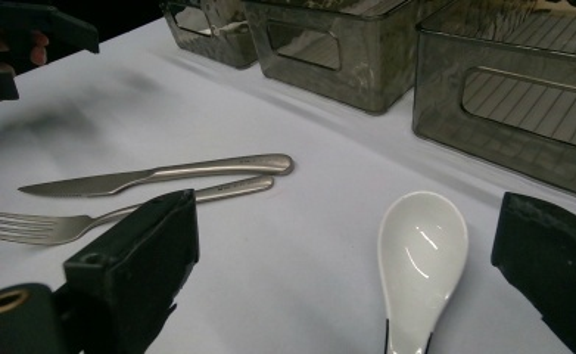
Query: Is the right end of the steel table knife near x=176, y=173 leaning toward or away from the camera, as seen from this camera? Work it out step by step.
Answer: Ends: right x=292, y=158; left x=20, y=193
Axis, left to right (right, down, forward): (0.97, -0.12, -0.20)
Result: toward
